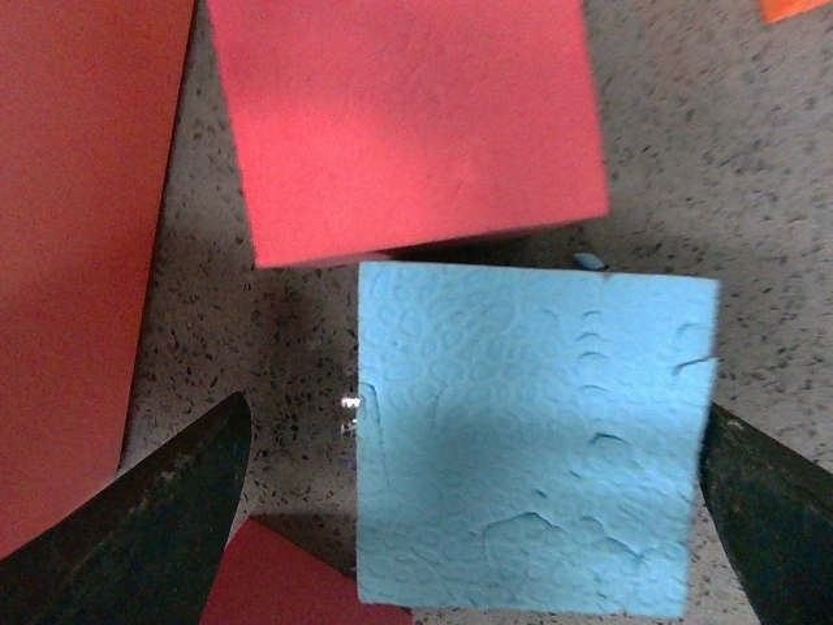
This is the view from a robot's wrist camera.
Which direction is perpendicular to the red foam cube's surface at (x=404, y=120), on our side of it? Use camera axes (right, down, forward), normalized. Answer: [-0.02, 0.08, -1.00]
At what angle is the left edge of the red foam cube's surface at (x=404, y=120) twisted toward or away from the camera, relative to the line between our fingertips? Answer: 2 degrees away
